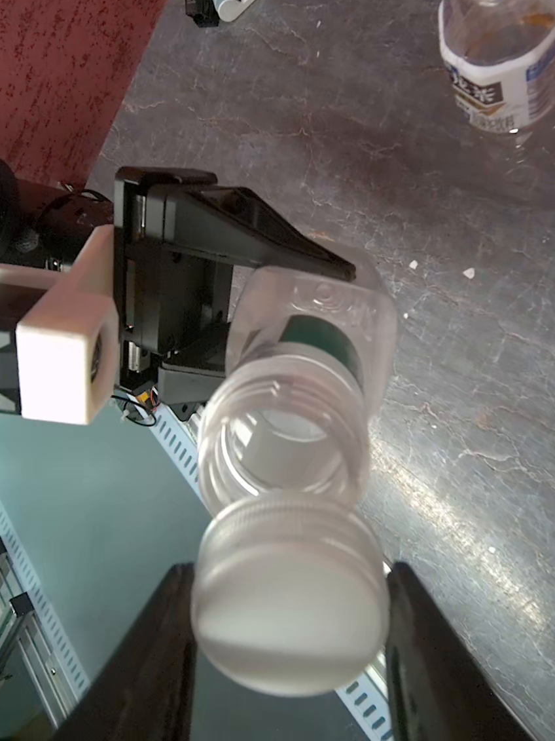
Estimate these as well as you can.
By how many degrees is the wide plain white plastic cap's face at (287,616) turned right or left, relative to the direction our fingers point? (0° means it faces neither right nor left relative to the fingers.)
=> 0°
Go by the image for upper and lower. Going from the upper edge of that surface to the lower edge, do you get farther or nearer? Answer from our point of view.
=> farther
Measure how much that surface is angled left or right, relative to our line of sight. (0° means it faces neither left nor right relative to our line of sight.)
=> 1° left
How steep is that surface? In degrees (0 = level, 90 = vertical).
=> 31°
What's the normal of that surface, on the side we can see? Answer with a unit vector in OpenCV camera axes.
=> [-0.03, 0.22, -0.98]
